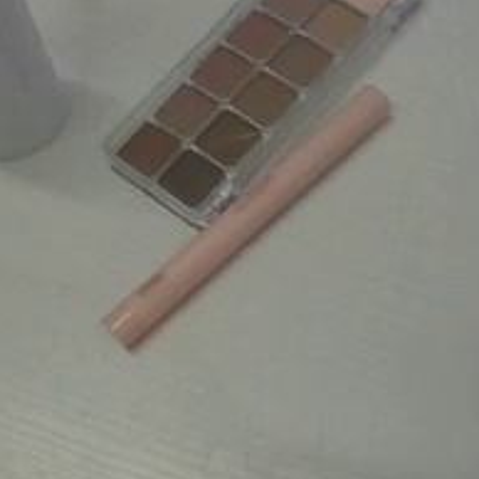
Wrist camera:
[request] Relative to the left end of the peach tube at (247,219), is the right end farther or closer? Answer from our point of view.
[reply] Farther
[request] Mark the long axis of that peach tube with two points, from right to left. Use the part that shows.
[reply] (384,95) and (114,339)
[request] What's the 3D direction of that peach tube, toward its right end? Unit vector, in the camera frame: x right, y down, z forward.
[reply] (0.72, -0.65, 0.24)
